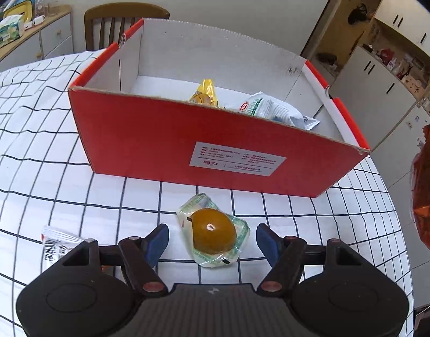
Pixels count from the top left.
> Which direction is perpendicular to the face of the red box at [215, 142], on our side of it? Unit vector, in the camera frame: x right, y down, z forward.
[0.00, 0.85, -0.53]
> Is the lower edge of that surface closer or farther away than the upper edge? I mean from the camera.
Farther away.
